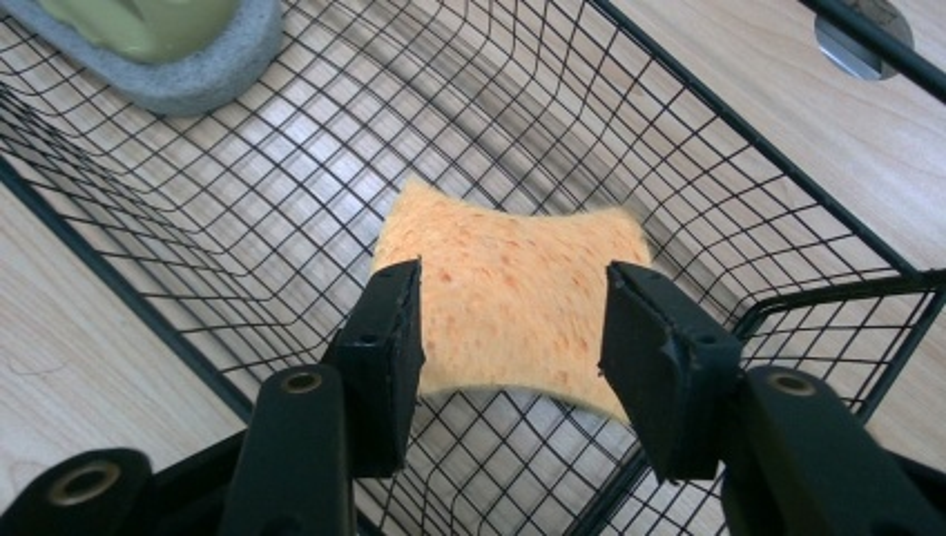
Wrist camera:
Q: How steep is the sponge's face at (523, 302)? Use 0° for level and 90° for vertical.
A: 6 deg
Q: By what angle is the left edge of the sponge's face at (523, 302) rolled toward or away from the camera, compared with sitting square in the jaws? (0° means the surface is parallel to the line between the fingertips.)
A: 0 deg
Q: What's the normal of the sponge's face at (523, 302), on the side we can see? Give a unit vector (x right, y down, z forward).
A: [0.01, -0.10, -0.99]
